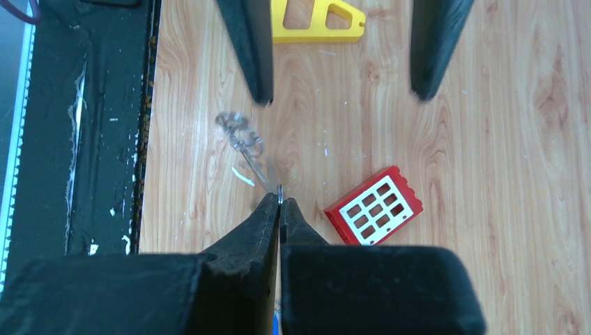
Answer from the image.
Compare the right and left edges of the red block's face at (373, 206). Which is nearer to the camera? left
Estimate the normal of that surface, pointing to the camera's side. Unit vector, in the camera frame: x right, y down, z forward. (0.15, -0.13, -0.98)
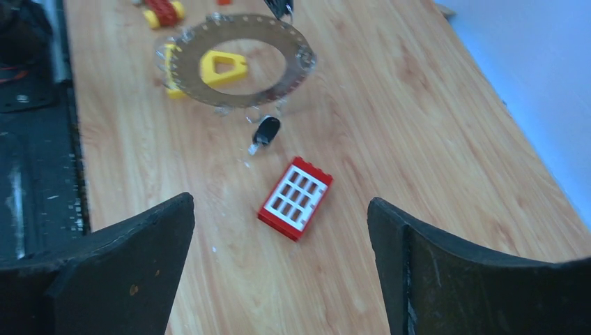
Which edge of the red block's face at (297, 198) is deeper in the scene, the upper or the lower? upper
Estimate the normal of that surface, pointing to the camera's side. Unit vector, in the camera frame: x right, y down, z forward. (0.15, -0.38, -0.91)
